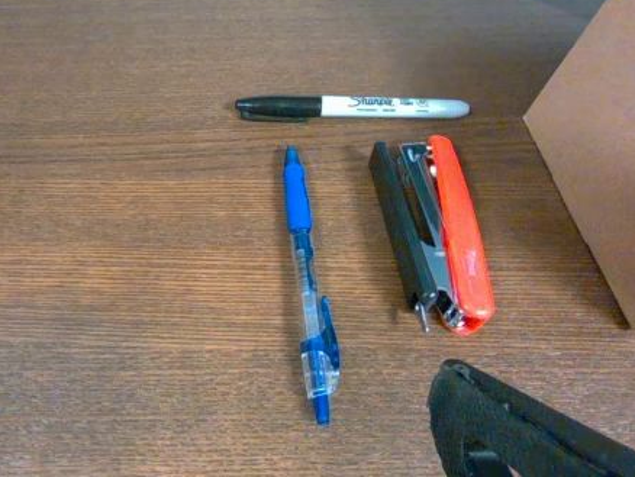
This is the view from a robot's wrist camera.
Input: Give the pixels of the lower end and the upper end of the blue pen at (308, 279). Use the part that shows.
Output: (330, 423) and (288, 147)
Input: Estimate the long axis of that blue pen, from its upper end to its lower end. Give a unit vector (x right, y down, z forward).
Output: x=0.14, y=0.87, z=-0.48
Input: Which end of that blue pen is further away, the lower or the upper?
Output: upper
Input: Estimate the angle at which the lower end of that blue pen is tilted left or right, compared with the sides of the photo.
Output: 9° right
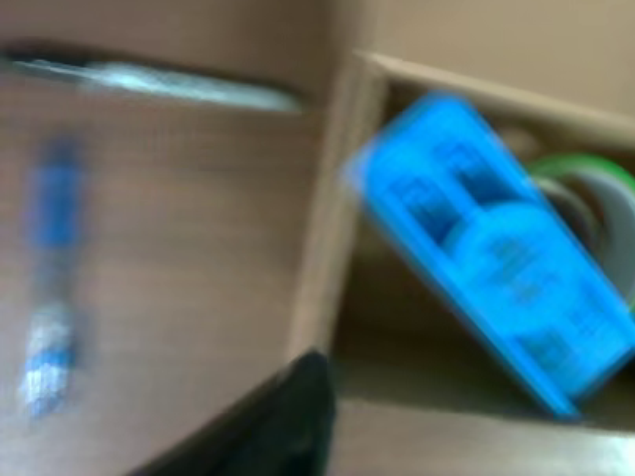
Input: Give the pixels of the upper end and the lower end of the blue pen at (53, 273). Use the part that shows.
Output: (57, 139) and (48, 414)
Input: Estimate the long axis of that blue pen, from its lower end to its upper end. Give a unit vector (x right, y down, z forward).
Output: x=0.04, y=-0.99, z=-0.16
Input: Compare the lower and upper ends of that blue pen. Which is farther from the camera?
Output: lower
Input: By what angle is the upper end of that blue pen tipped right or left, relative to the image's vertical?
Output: 2° right
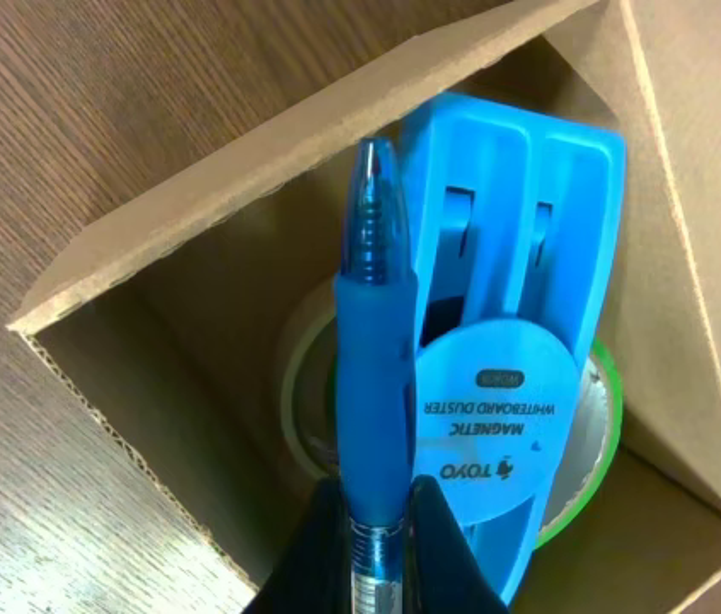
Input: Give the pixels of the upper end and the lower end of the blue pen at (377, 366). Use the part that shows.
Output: (376, 138) and (378, 613)
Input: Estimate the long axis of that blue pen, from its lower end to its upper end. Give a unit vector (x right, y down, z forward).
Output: x=-0.01, y=-0.95, z=-0.32
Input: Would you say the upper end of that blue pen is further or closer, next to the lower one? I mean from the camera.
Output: closer
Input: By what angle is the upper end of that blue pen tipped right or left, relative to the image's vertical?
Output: 0°
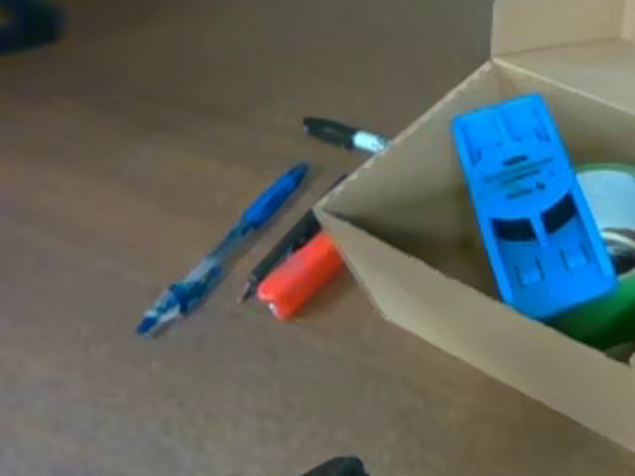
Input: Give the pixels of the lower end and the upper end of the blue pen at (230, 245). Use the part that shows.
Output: (147, 336) and (304, 162)
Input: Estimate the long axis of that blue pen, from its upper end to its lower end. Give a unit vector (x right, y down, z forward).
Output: x=-0.55, y=0.76, z=-0.35
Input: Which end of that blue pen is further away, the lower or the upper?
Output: upper
